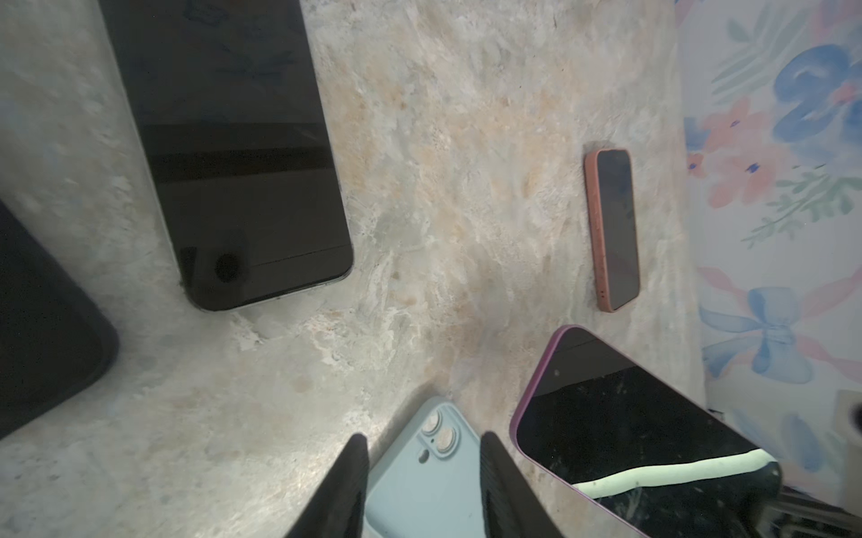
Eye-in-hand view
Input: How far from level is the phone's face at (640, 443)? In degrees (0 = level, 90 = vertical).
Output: 28°.
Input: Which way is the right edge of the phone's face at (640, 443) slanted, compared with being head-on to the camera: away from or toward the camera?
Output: Away.
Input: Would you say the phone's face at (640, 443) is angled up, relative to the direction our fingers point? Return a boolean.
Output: True
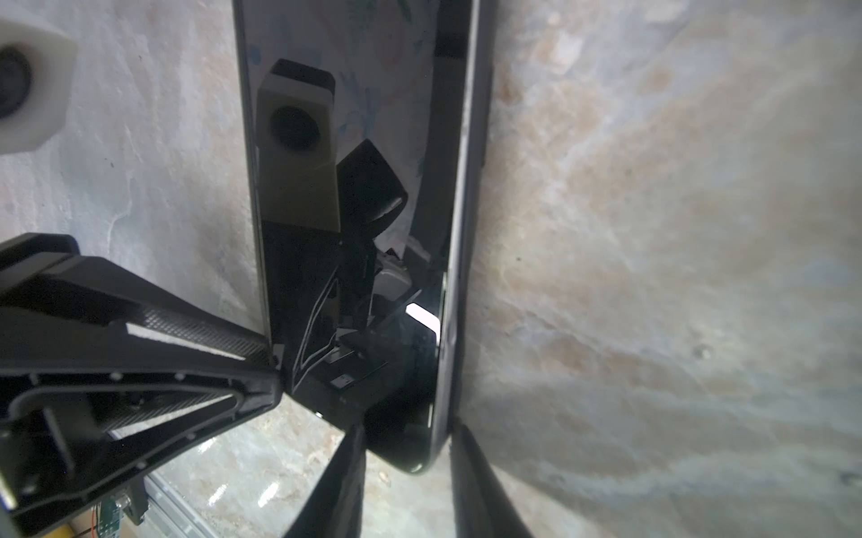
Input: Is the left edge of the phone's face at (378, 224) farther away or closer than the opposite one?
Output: Farther away.
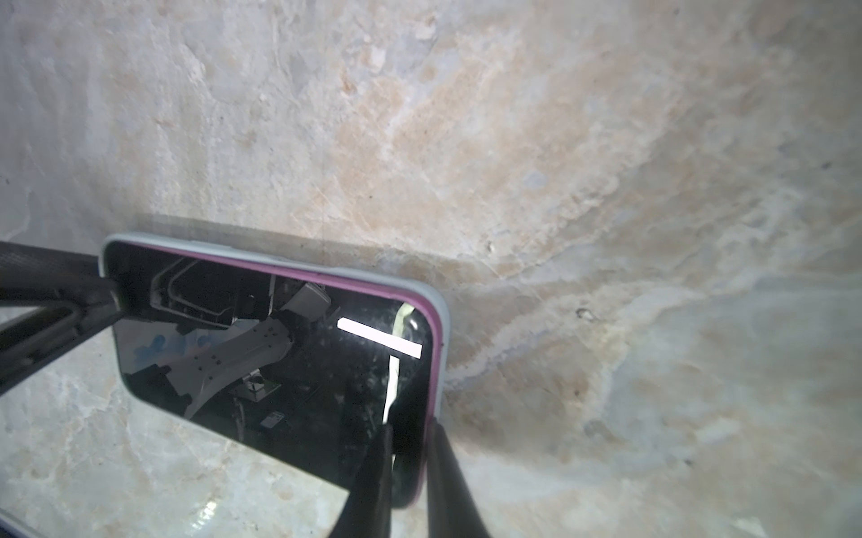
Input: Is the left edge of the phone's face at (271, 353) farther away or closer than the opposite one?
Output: Farther away.
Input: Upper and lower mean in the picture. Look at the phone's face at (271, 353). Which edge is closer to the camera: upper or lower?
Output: Upper.
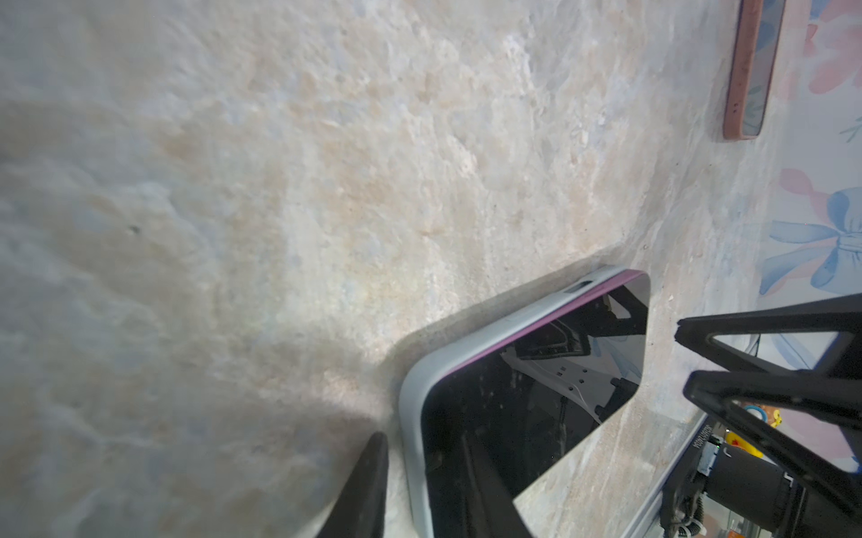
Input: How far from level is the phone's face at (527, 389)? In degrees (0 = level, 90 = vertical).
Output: 2°.
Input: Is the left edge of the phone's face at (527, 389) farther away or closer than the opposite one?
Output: Closer.
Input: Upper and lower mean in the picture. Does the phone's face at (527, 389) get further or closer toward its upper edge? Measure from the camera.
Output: Closer.
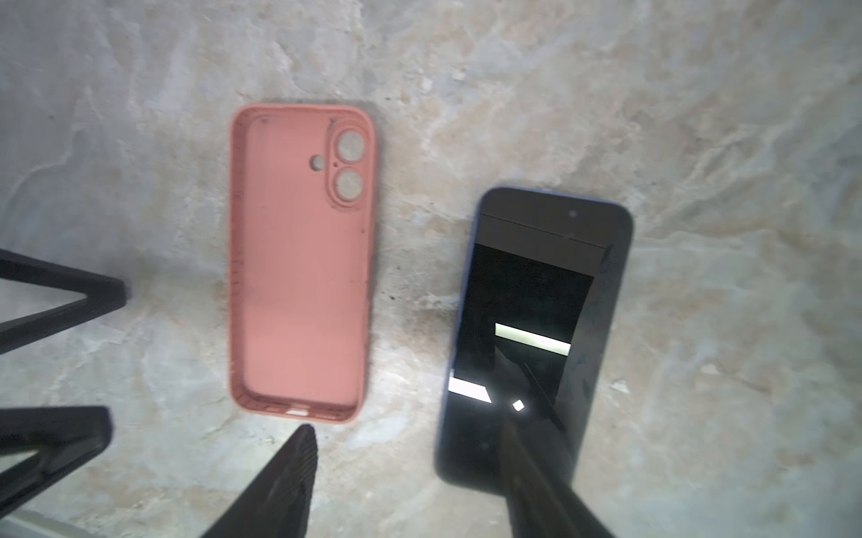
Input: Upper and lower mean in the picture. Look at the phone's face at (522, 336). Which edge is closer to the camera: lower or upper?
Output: Upper.
